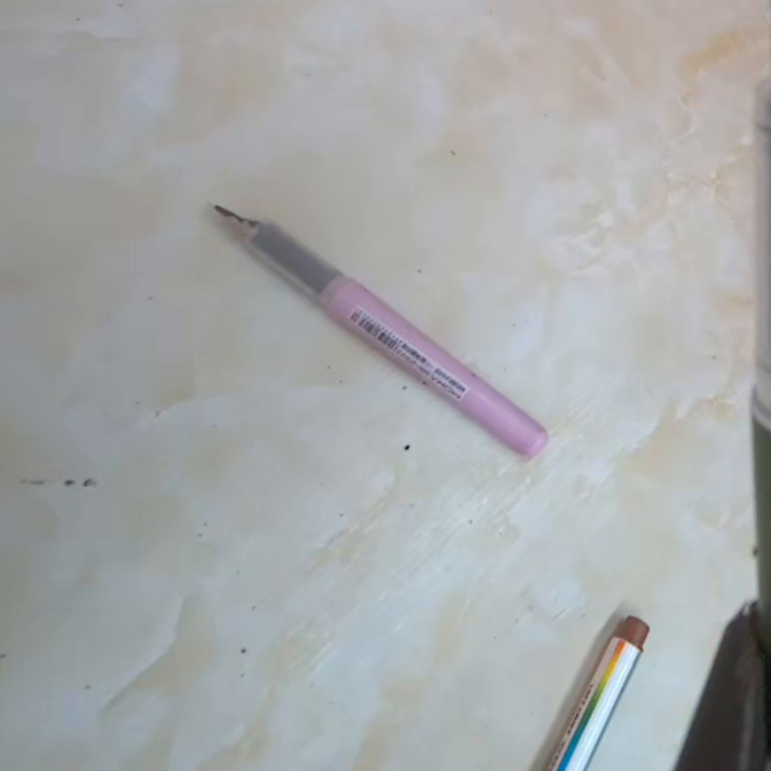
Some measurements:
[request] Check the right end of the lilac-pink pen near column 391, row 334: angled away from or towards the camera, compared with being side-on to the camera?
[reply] Towards.
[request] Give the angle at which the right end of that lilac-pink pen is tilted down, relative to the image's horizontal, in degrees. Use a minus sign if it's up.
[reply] 37
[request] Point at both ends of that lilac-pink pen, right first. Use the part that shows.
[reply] column 543, row 448 and column 218, row 202
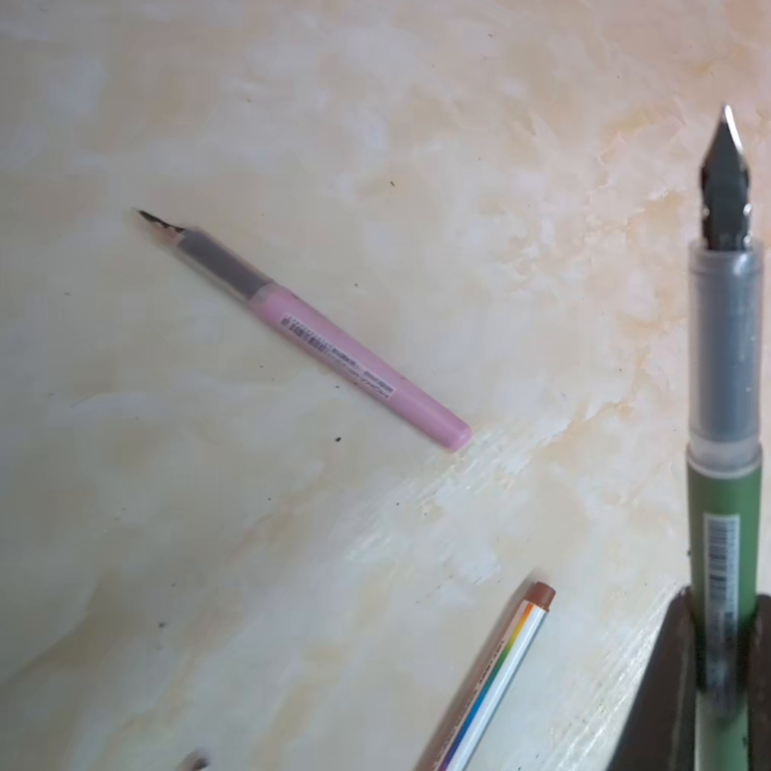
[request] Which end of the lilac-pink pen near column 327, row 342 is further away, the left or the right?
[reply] Left.
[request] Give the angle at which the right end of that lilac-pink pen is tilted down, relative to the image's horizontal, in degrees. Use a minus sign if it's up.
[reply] 36
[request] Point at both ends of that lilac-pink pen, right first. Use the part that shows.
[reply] column 466, row 442 and column 143, row 208
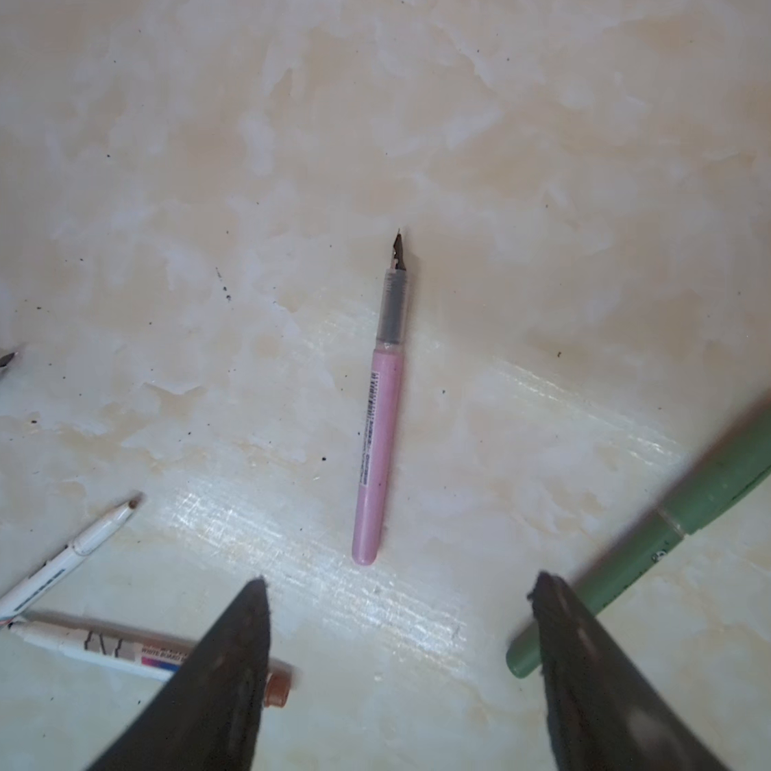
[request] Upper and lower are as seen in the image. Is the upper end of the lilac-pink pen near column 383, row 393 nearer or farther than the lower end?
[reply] Nearer.
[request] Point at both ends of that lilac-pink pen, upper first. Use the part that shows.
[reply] column 400, row 233 and column 364, row 565
